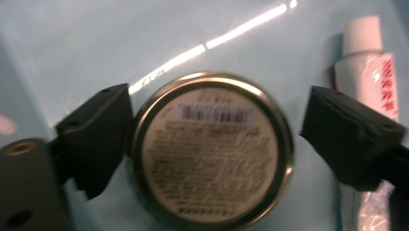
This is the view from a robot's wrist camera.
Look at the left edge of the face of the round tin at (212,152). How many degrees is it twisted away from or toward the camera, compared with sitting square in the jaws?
2° toward
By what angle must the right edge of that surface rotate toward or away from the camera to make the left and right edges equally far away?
turn it 4° toward the camera
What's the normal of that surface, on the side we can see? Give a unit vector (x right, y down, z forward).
(0.03, 0.01, -1.00)
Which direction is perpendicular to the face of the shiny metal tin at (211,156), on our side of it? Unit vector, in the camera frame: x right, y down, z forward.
(0.03, 0.01, -1.00)
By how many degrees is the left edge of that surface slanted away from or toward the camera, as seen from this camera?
4° toward
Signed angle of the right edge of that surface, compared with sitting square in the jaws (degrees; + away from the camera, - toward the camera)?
2
